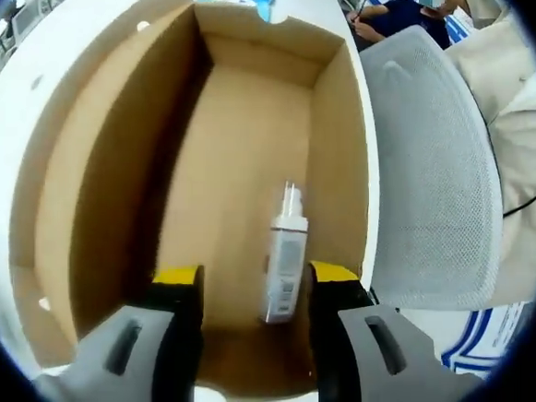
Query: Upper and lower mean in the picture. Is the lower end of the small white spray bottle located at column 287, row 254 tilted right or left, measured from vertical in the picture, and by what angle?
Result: left by 7°
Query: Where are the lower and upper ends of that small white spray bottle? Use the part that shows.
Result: column 276, row 324 and column 294, row 182
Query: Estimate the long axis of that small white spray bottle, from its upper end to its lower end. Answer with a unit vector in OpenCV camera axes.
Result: (-0.12, 0.97, -0.23)
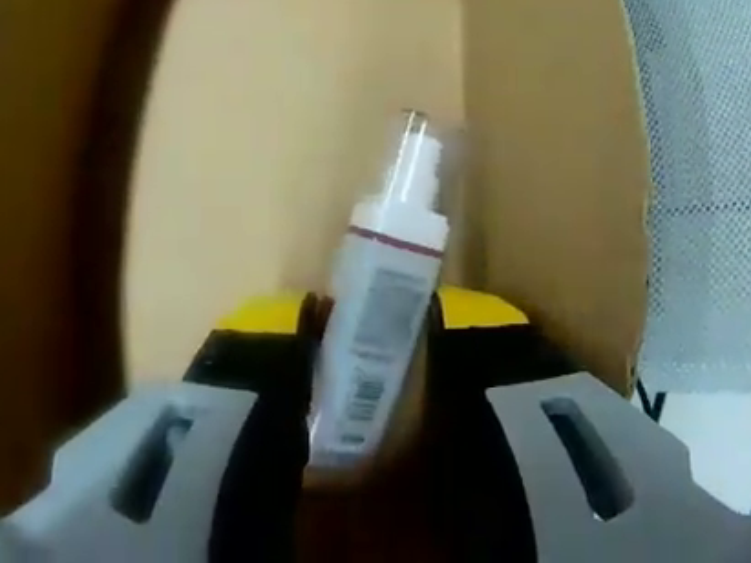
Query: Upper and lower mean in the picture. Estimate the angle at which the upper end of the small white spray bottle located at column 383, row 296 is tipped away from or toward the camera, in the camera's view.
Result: away by 1°
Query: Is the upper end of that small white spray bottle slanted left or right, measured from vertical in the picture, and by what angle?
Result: right by 15°
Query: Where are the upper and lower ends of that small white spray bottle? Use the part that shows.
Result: column 426, row 113 and column 332, row 472
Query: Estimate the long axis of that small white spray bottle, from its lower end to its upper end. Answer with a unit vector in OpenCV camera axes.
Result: (0.24, -0.97, 0.05)
